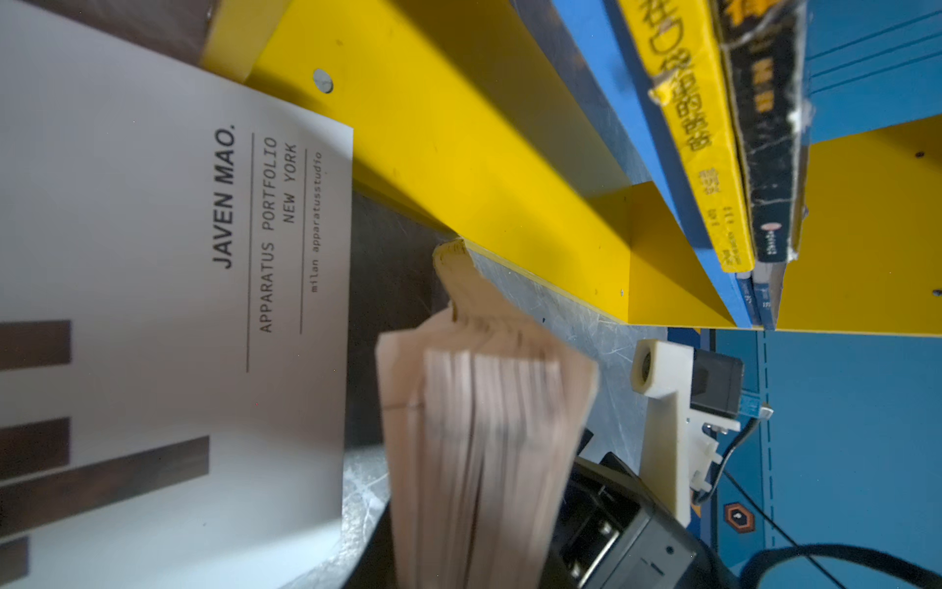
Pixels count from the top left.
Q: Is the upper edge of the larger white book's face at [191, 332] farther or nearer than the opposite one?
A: Nearer
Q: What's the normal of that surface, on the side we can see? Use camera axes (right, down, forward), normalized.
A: x=0.73, y=0.08, z=-0.68
